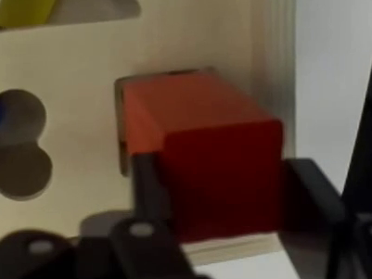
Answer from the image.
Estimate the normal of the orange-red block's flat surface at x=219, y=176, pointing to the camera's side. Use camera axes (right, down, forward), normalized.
[0.18, 0.19, -0.96]
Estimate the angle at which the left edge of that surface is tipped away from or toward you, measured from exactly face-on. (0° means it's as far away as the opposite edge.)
Toward by 14 degrees.
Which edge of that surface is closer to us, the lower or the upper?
Upper.
